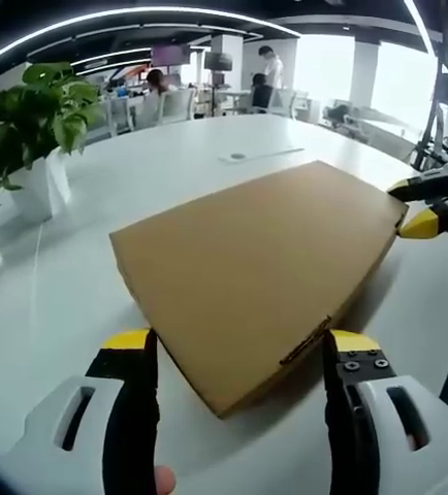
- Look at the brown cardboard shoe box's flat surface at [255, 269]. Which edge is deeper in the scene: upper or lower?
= upper
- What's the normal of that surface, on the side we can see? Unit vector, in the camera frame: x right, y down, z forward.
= x=-0.01, y=-0.73, z=-0.69
